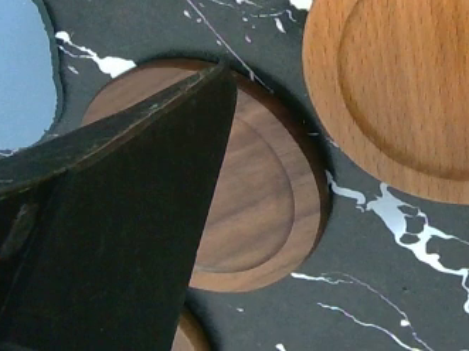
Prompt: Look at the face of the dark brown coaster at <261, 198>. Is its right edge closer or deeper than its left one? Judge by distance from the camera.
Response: closer

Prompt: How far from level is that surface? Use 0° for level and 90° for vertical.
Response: 2°

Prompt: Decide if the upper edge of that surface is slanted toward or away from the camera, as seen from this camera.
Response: toward the camera

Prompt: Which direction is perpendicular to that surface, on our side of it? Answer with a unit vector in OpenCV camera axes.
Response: x=-0.43, y=0.55, z=-0.71

